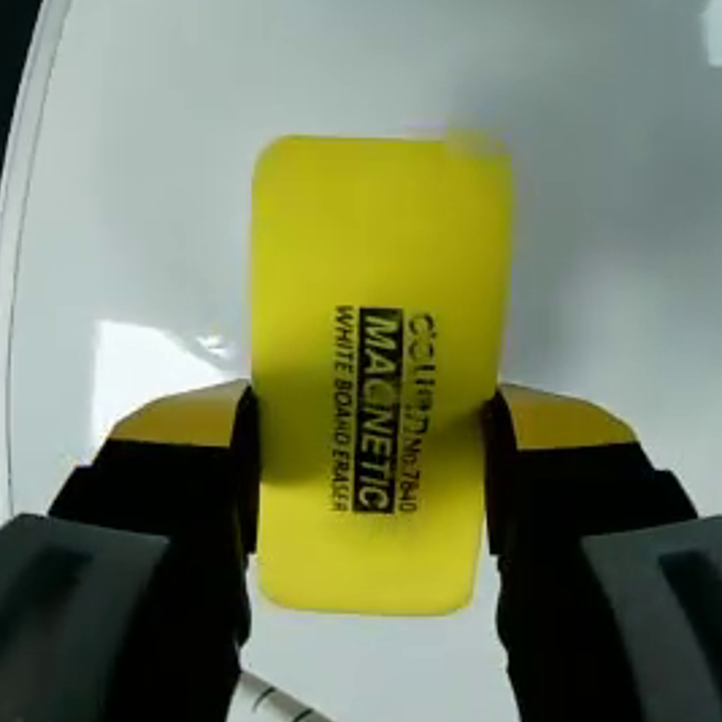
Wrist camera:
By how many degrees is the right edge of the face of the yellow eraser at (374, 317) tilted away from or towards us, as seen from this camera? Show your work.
Normal (right, down, forward): (-0.04, 0.28, -0.96)
Result: 1 degree towards us

